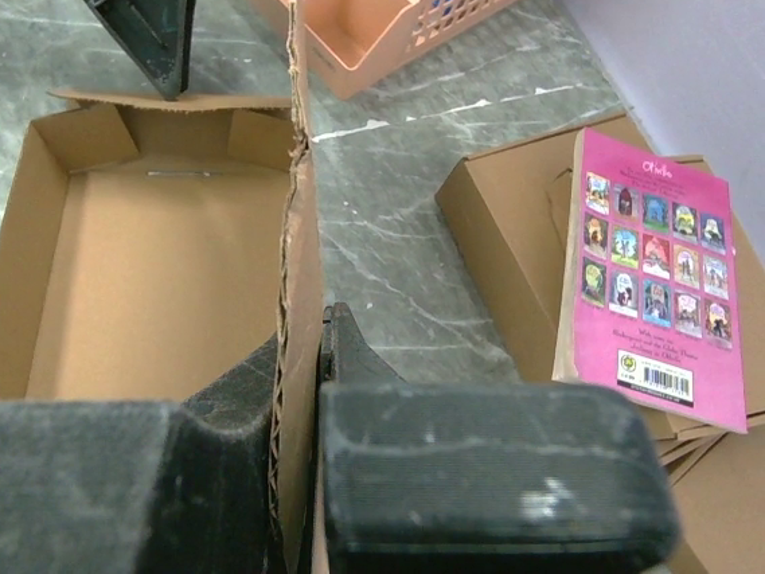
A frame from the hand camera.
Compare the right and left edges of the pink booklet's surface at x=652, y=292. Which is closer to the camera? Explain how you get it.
Normal (right, down, forward): [0.25, -0.32, -0.91]
Result: the left edge
